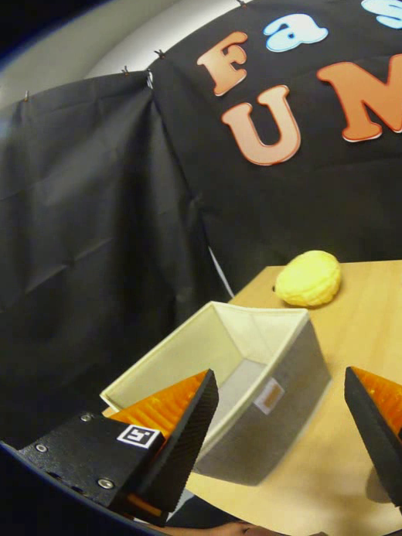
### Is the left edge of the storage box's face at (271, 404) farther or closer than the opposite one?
closer

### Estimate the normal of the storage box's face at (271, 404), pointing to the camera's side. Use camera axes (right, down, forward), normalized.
[0.60, -0.03, -0.80]

